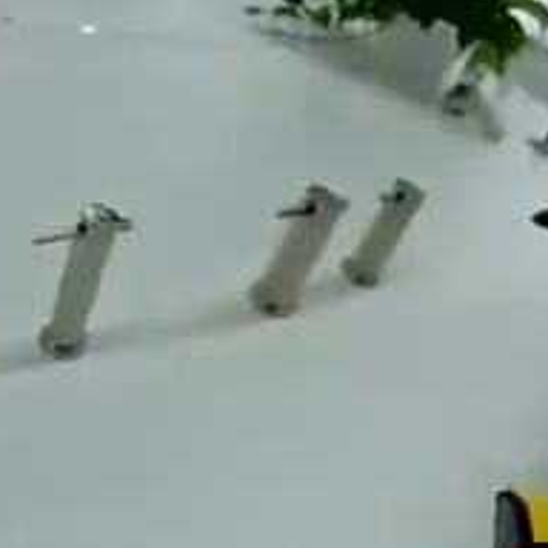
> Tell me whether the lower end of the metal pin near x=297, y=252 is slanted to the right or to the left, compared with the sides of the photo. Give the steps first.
Ends: lower x=265, y=313; upper x=327, y=189
Result: Left.
